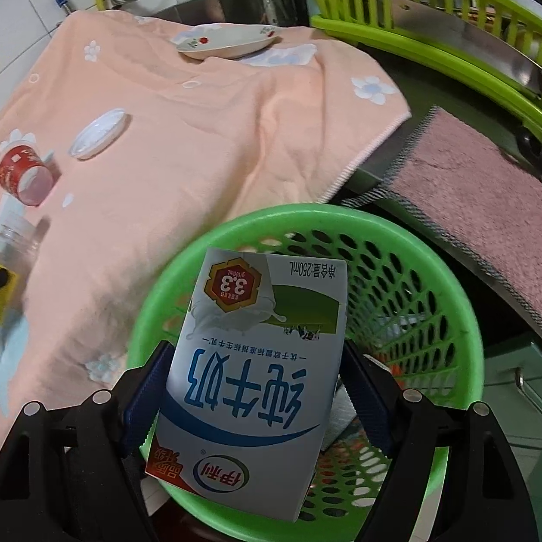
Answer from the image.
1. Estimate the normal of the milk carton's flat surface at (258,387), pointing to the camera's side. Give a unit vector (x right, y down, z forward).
(-0.08, -0.44, -0.90)
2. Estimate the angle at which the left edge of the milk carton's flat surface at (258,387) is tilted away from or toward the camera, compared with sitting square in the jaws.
8° away
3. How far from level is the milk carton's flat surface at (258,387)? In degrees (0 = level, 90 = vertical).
5°
